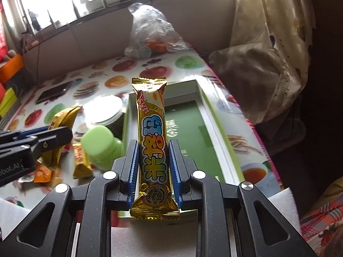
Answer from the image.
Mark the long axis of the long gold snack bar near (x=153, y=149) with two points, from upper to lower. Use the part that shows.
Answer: (x=150, y=76) and (x=156, y=220)
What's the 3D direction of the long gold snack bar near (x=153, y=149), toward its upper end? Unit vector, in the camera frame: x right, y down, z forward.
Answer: (-0.10, -0.91, 0.41)
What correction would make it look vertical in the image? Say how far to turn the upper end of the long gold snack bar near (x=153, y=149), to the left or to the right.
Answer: Turn it 2 degrees right
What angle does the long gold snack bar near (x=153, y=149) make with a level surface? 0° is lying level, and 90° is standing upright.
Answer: 18 degrees
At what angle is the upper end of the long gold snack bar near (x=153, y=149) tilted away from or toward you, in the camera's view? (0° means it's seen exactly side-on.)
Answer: 22 degrees away
